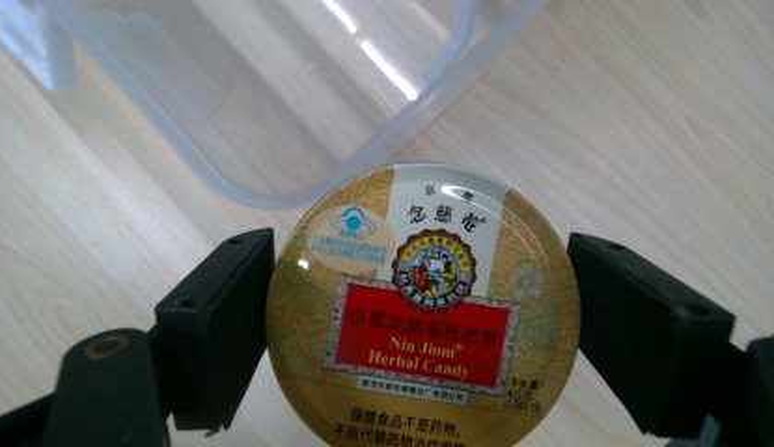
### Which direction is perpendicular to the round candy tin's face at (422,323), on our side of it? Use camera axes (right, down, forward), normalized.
[0.00, 0.02, -1.00]

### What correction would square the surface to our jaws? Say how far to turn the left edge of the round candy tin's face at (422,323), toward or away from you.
turn it toward me by 2 deg

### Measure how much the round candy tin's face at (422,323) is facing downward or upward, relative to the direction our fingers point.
upward by 17 deg

